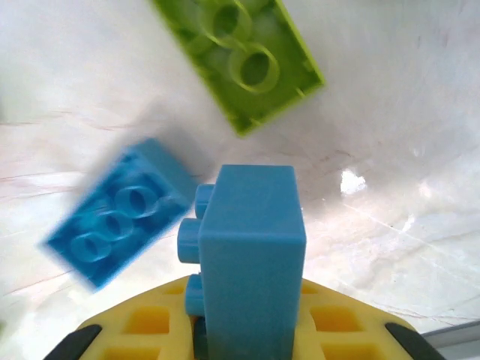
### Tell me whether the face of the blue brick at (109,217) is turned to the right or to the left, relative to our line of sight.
left

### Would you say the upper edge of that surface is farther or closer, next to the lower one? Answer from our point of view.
closer

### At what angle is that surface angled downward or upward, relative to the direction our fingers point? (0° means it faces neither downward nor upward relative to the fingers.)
up by 6 deg

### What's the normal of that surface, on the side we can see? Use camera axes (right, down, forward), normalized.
(-0.11, 0.34, -0.93)

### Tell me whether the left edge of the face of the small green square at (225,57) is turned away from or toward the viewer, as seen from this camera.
away

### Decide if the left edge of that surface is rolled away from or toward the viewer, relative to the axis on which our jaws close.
away

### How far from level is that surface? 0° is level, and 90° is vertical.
3 deg

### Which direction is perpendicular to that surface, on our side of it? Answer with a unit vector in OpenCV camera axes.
(-0.17, 0.37, -0.91)

